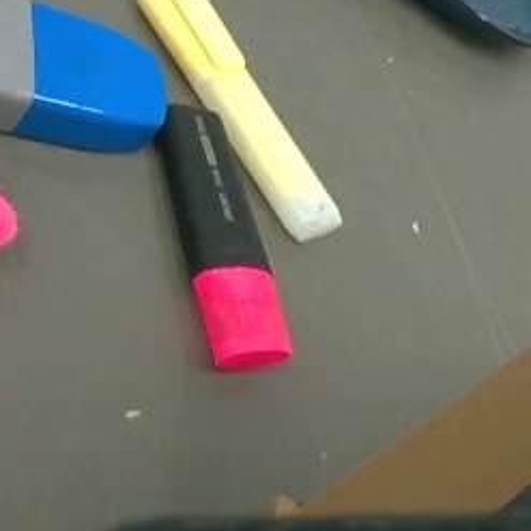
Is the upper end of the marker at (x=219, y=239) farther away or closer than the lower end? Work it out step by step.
Ends: upper (x=178, y=105); lower (x=259, y=368)
Axis, lower to upper (right, down, forward): [-0.25, -0.85, 0.47]
Result: Farther away
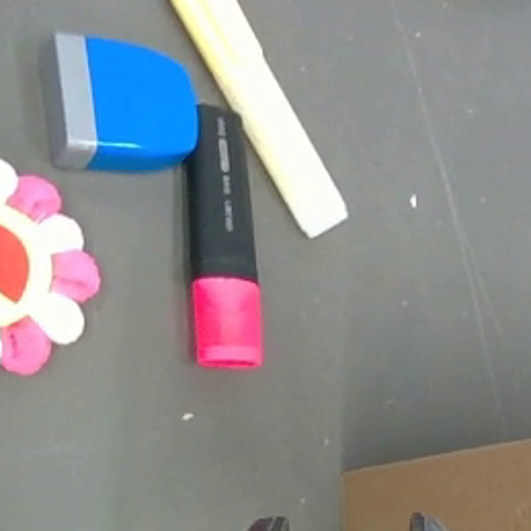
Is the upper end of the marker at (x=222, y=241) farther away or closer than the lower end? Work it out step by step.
Ends: upper (x=214, y=105); lower (x=230, y=368)
Axis, lower to upper (right, down, forward): [-0.06, -0.94, 0.33]
Result: Farther away
